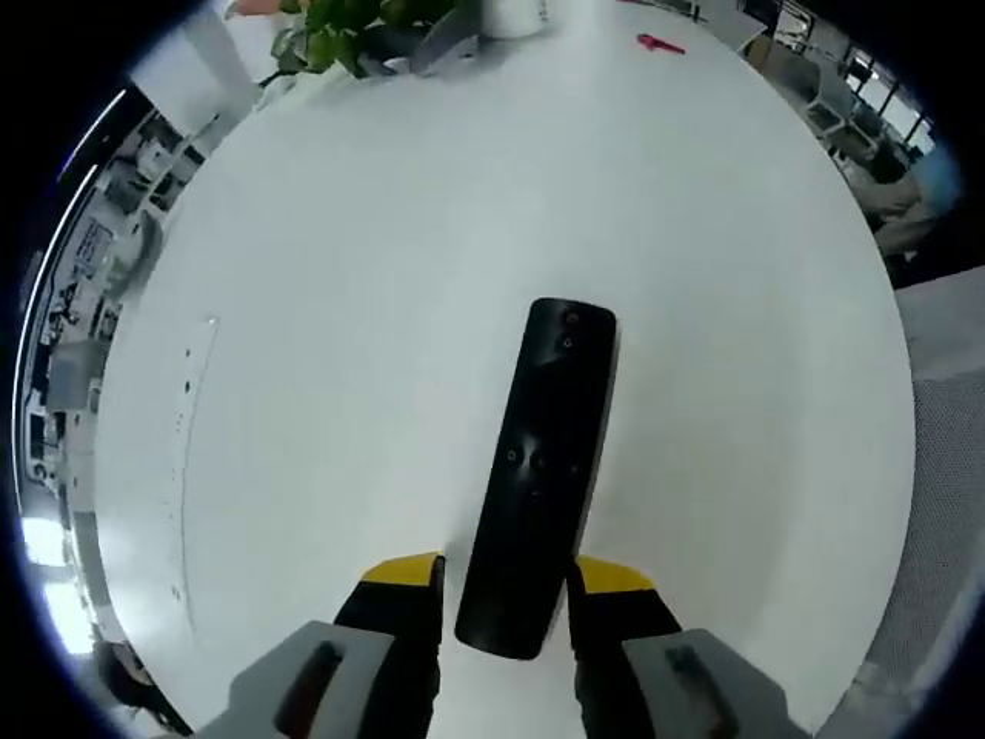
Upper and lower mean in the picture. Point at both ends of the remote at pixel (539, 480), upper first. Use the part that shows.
(575, 301) and (494, 655)
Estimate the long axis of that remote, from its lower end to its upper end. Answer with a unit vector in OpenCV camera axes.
(0.25, -0.88, 0.40)
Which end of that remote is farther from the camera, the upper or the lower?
Upper.
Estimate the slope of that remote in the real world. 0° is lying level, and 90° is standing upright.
10°.
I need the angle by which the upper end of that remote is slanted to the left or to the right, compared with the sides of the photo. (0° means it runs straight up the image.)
13° right.
